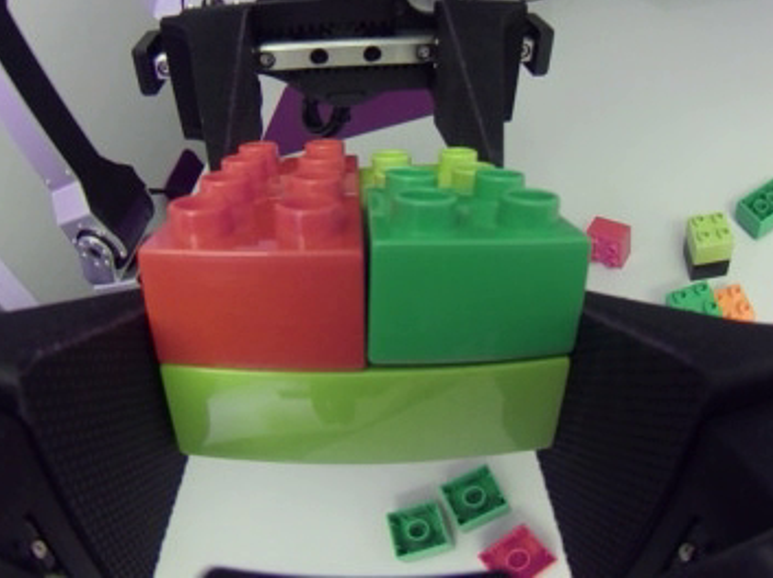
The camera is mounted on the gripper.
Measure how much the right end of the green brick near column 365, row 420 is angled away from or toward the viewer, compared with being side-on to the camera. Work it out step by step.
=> Ends: right column 572, row 401; left column 158, row 408
Axis, left to right (right, down, forward): x=1.00, y=-0.02, z=0.05
Result: 0°
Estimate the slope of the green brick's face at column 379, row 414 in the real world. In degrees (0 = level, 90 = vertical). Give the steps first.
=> Normal (right, down, forward): x=0.06, y=0.39, z=-0.92
Up: x=-0.32, y=-0.62, z=-0.72
Result: 67°
